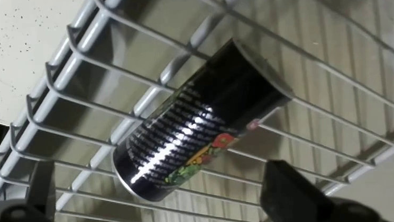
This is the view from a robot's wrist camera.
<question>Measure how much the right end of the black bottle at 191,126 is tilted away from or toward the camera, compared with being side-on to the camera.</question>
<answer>23° toward</answer>
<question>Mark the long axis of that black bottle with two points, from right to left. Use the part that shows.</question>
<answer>264,60 and 124,187</answer>
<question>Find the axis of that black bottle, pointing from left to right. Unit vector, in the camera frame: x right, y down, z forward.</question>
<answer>x=0.68, y=-0.65, z=-0.33</answer>
